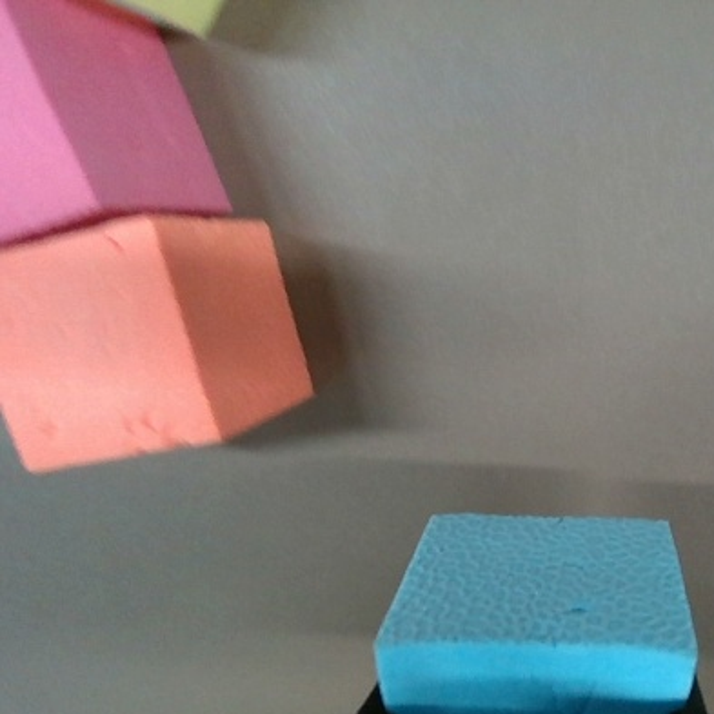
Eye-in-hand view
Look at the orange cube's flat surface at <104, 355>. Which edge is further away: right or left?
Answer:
Left.
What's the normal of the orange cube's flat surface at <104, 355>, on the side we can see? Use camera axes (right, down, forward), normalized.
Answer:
[-0.37, 0.16, -0.91]
